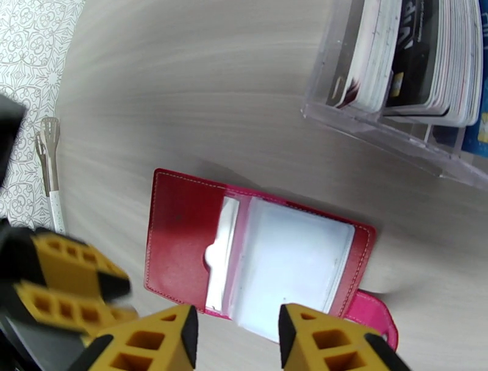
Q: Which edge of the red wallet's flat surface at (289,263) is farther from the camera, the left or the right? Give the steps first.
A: Normal (right, down, forward): (-0.51, 0.03, -0.86)
Result: Left
